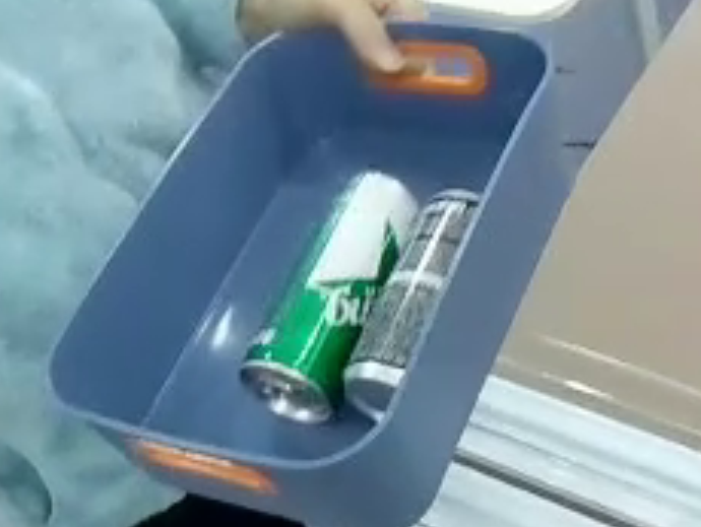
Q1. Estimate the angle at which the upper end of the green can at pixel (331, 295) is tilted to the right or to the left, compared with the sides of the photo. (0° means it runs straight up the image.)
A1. 27° right

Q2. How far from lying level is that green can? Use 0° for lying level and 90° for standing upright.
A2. 4°

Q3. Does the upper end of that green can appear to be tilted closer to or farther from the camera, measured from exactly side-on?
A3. farther

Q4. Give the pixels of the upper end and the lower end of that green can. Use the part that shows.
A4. (392, 178) and (274, 413)

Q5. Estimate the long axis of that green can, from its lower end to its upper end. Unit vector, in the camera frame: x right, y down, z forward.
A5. (0.41, -0.82, 0.41)

